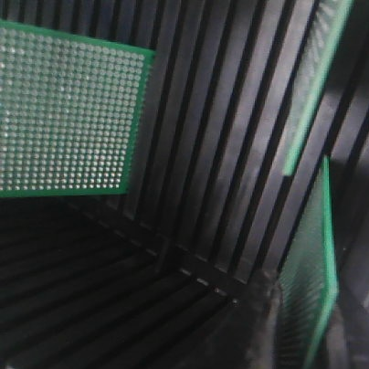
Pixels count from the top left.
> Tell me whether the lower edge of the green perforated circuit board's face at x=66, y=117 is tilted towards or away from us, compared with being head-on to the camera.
away
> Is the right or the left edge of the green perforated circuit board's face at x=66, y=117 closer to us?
left
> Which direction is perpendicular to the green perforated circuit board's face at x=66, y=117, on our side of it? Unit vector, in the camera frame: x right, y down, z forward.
(0.52, 0.43, -0.74)
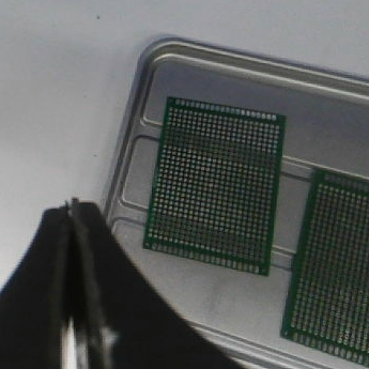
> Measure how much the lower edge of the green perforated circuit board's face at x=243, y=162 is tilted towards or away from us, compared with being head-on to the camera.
11 deg towards
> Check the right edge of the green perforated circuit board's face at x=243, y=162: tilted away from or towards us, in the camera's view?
away
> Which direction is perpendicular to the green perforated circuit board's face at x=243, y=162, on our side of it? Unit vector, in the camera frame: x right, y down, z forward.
(0.08, -0.14, -0.99)
